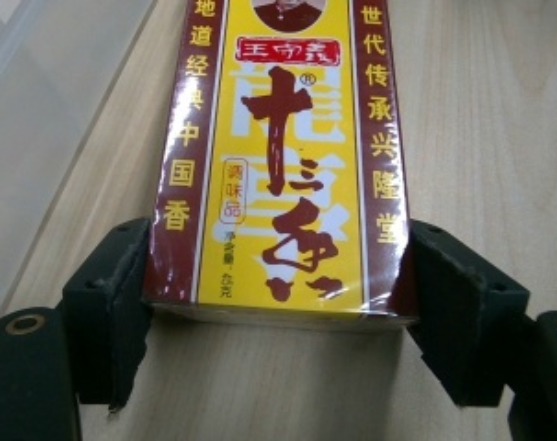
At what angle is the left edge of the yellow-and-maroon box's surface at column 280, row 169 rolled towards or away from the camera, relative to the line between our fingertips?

Away from the camera by 2°

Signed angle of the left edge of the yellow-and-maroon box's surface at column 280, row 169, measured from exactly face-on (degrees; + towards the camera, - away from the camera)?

4

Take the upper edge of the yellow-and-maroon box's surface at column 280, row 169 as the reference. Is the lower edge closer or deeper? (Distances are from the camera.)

Closer

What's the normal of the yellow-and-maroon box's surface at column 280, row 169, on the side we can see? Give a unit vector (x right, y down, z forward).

x=0.06, y=-0.32, z=-0.94

